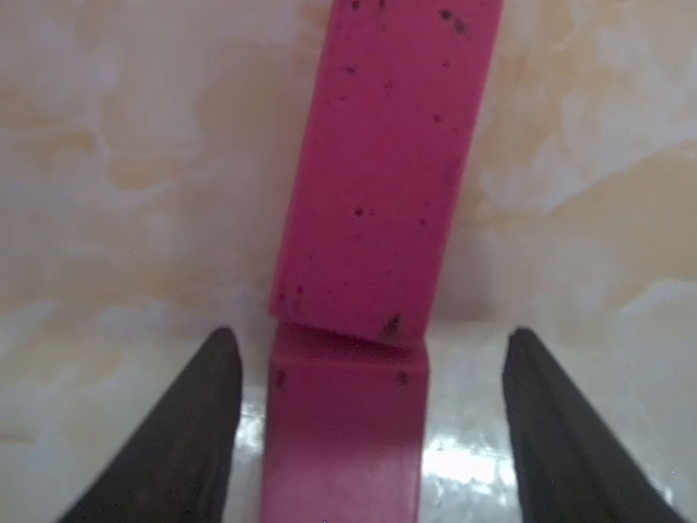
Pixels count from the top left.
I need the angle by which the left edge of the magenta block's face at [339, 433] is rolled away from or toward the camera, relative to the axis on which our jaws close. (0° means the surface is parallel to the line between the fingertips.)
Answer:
2° toward
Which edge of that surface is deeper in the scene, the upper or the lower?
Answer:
Lower
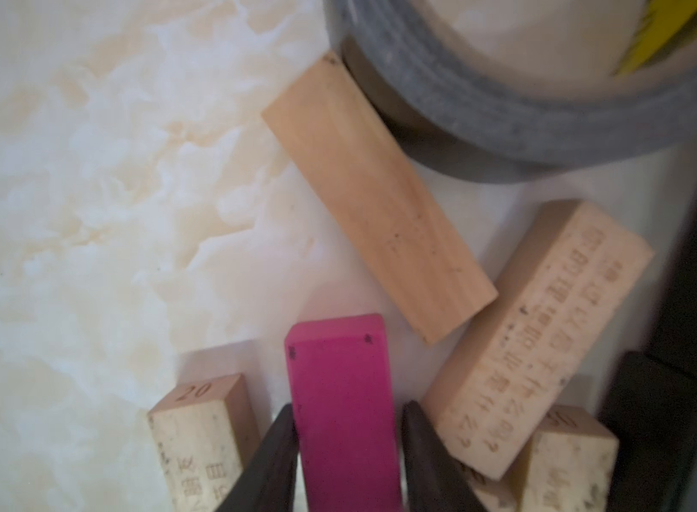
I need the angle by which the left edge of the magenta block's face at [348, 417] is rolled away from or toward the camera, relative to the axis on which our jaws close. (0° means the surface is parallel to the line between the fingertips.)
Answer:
0°
